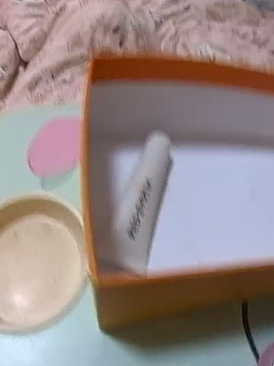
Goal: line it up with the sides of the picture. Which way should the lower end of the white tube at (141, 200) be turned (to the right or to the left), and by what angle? turn it to the right by 17°
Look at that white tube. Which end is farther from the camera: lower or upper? the upper end
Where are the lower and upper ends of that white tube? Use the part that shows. (122, 269) and (165, 133)
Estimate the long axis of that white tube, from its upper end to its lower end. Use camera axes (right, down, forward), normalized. (-0.25, 0.78, -0.57)
